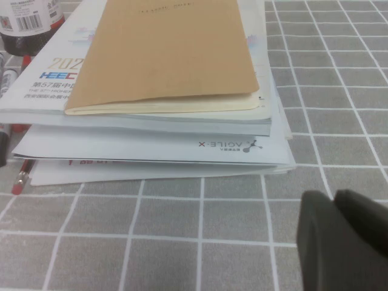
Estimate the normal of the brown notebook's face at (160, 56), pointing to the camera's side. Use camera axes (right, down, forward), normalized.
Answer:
[-0.07, -0.69, -0.72]
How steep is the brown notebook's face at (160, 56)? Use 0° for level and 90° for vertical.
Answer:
5 degrees
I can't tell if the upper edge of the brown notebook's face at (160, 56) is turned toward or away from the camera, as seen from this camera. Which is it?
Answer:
Away from the camera
